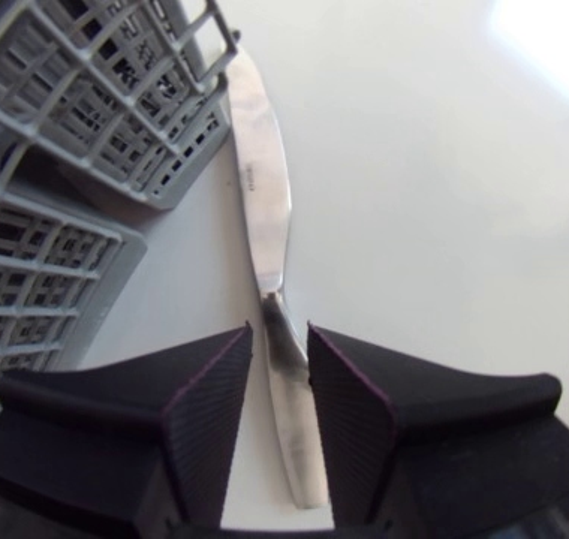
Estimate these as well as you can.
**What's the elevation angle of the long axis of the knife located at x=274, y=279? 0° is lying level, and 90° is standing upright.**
0 degrees

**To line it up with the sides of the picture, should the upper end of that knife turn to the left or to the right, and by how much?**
Turn it right by 8 degrees

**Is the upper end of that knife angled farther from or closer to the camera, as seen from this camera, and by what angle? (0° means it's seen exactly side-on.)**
Farther by 2 degrees

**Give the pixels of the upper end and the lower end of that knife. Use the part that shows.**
x=243, y=48 and x=308, y=507

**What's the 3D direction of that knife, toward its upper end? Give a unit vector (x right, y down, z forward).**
x=-0.14, y=-0.99, z=0.04

